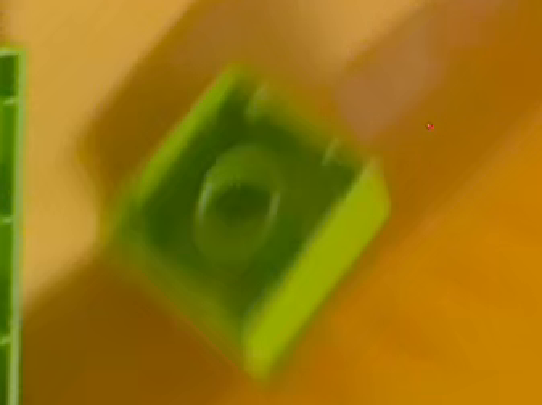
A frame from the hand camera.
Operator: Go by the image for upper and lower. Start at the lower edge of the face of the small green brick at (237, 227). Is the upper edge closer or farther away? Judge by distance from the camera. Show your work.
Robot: Normal (right, down, forward): (-0.12, -0.22, -0.97)
Result: farther away
